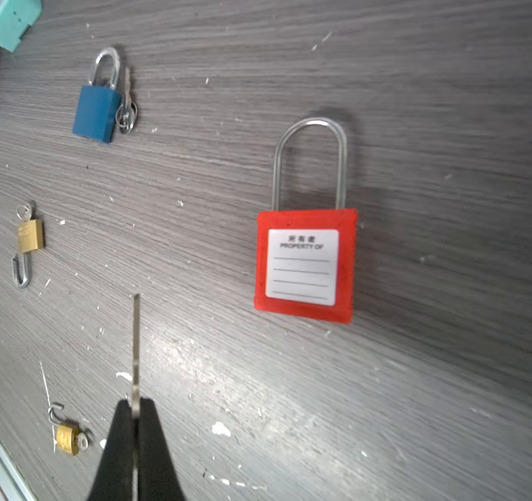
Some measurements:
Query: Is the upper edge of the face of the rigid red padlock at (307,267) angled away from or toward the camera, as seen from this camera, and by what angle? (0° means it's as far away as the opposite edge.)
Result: 3° toward
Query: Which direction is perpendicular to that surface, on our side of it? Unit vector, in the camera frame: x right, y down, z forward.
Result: x=-0.25, y=0.01, z=-0.97
